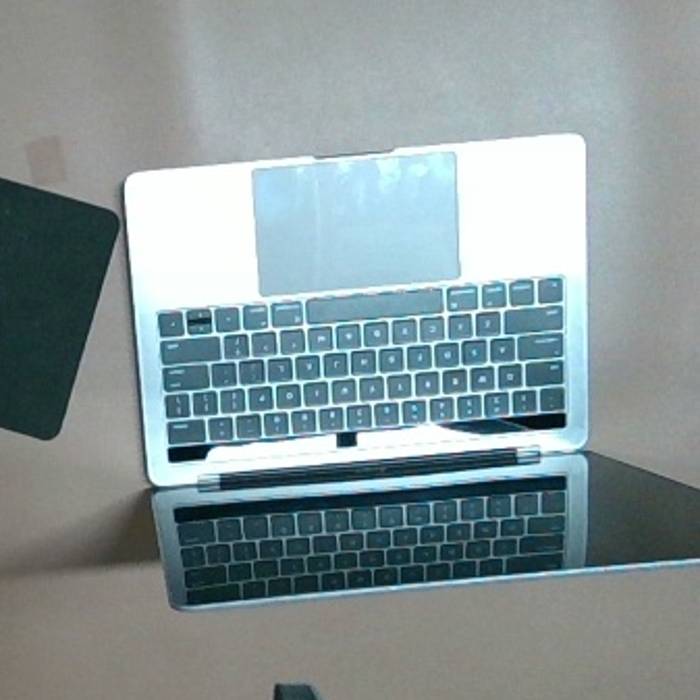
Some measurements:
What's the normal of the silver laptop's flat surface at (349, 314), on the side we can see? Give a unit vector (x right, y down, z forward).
(0.30, 0.08, -0.95)

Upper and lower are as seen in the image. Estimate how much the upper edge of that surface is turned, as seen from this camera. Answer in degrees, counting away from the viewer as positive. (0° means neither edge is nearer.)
-2

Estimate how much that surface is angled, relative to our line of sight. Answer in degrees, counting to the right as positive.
17

